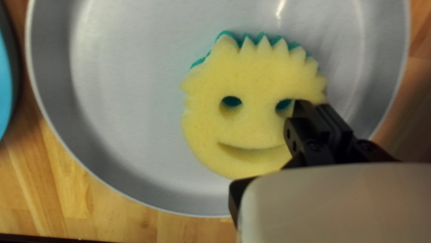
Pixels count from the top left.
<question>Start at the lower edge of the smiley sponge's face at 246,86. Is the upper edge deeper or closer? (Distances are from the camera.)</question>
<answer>Closer.</answer>
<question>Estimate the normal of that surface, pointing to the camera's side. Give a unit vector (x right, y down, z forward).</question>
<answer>[-0.02, 0.42, -0.91]</answer>
